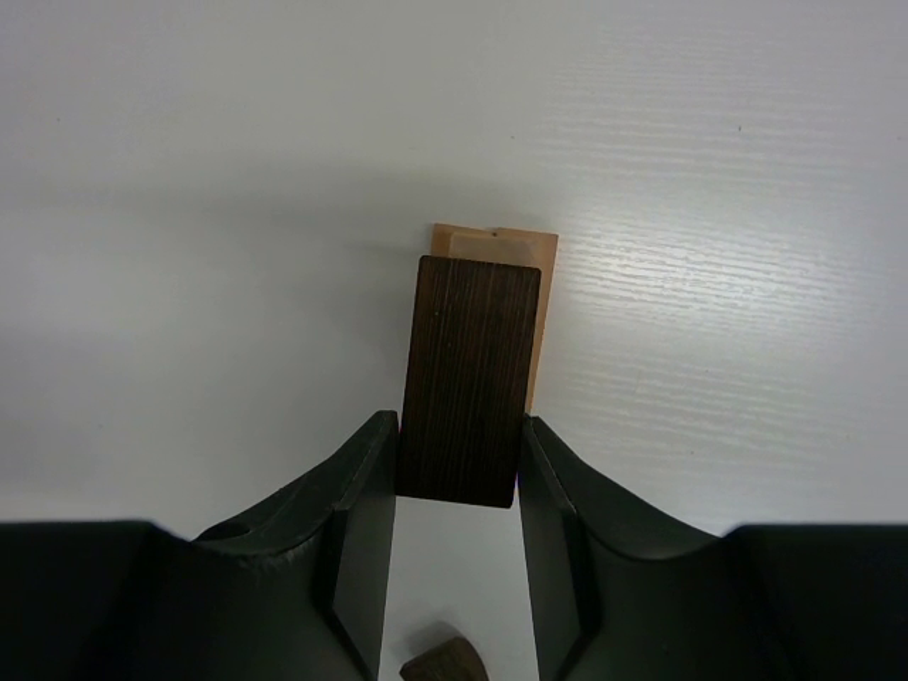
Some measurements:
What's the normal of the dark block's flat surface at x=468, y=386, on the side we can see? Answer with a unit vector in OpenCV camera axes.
[-0.07, 0.08, -0.99]
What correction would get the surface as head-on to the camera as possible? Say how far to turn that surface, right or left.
turn it right by 3 degrees
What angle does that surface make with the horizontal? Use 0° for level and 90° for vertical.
4 degrees
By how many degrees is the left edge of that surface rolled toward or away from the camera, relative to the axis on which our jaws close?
away by 4 degrees
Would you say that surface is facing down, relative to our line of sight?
yes
